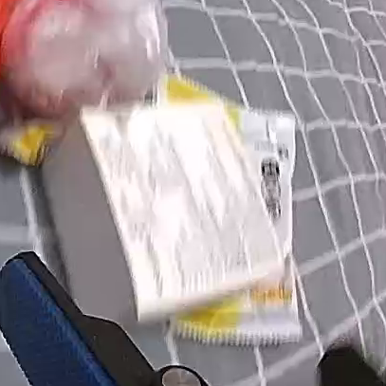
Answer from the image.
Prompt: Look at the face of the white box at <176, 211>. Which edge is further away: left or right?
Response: right

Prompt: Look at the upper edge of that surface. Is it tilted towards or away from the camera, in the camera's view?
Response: away

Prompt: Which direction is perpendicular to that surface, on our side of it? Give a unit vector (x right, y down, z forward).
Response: x=0.57, y=-0.44, z=-0.70

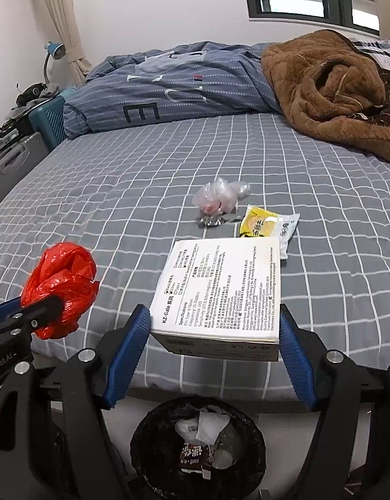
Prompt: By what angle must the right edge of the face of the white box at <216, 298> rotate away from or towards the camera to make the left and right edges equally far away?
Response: turn it 11 degrees away from the camera

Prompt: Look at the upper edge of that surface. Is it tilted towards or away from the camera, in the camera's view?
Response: away

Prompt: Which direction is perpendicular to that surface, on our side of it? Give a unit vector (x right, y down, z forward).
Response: x=-0.23, y=-0.65, z=-0.73

